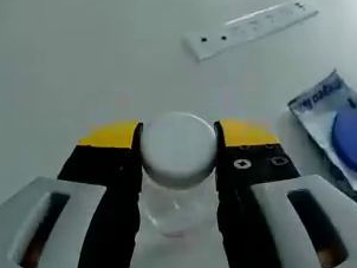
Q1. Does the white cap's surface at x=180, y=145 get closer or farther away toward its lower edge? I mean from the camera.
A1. closer

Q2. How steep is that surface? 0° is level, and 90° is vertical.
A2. 9°

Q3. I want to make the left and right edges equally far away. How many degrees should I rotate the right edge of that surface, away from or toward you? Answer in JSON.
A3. {"turn": "away", "degrees": 3}

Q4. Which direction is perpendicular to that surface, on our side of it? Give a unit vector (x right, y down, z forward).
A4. (-0.05, -0.58, -0.81)

